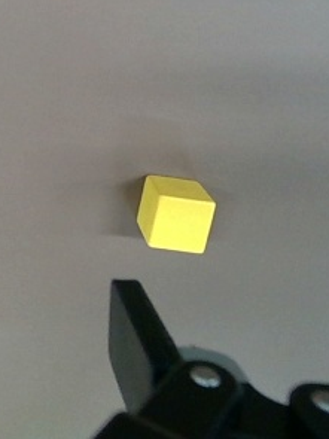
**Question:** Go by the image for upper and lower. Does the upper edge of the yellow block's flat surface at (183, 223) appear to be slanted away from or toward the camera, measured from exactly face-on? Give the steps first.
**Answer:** Normal (right, down, forward): [0.24, 0.44, -0.87]
Result: toward

